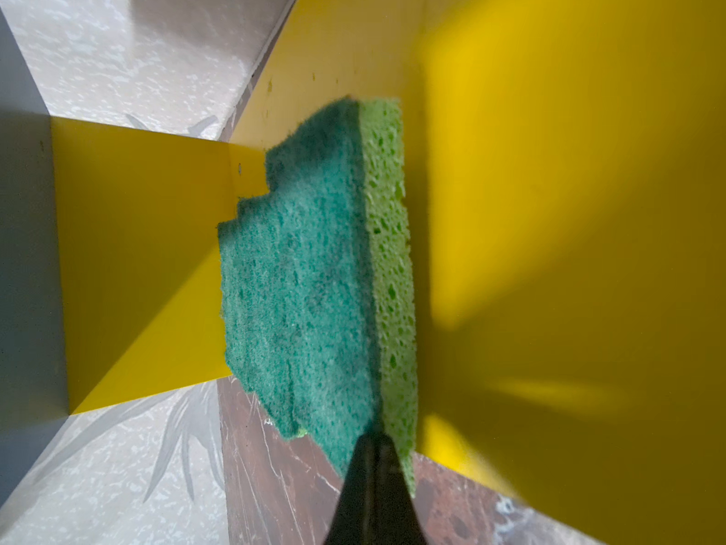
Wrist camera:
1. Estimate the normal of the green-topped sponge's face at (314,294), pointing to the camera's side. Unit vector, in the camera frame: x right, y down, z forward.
x=-0.82, y=0.07, z=-0.57
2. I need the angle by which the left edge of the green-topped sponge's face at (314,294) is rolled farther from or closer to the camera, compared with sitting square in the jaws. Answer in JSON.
{"direction": "farther", "degrees": 54}
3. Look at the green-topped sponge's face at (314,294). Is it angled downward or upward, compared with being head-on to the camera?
Down.
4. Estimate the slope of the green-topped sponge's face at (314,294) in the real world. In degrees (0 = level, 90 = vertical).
2 degrees.
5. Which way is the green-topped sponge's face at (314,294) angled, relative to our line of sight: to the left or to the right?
Left.
